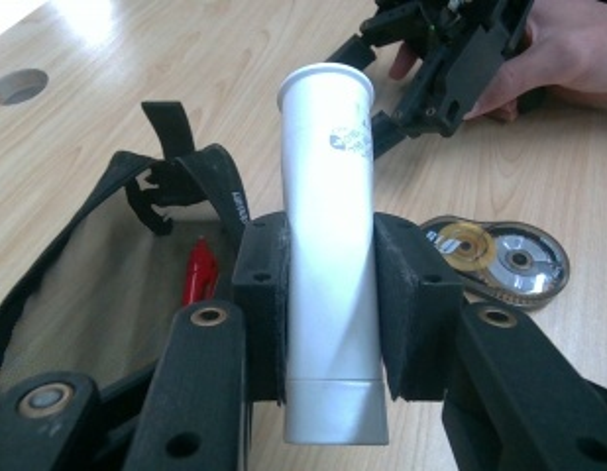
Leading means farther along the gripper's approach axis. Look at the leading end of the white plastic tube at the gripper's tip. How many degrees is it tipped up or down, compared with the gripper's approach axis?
up by 55°
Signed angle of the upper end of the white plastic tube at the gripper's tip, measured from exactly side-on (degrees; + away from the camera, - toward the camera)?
18
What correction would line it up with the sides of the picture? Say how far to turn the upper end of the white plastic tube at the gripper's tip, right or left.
turn it right by 1°
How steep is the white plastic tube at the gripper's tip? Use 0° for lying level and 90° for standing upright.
17°
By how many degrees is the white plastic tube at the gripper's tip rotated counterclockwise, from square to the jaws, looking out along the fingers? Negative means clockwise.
0
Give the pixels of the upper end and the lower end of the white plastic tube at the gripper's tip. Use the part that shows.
<326, 63> and <335, 443>
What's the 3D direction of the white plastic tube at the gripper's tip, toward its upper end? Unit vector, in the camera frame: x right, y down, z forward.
x=0.00, y=-0.96, z=0.29
